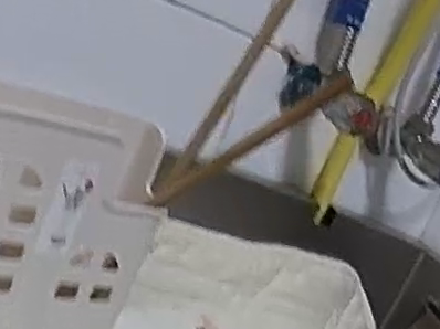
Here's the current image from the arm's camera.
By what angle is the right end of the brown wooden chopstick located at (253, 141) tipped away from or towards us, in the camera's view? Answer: 5 deg towards.
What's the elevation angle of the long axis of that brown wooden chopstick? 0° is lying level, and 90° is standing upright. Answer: 57 deg.
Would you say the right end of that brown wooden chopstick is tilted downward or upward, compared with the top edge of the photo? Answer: Up.
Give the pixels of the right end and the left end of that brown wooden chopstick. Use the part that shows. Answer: (354, 80) and (151, 205)
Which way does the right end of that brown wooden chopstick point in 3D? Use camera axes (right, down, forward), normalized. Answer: x=0.83, y=-0.54, z=-0.14
